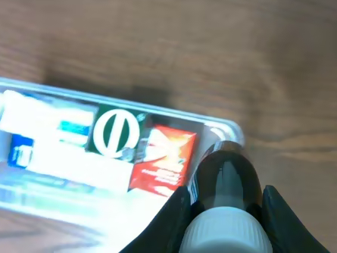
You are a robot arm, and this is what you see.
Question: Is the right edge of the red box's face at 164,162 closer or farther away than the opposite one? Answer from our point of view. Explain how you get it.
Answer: Normal (right, down, forward): (-0.31, -0.05, -0.95)
Result: closer

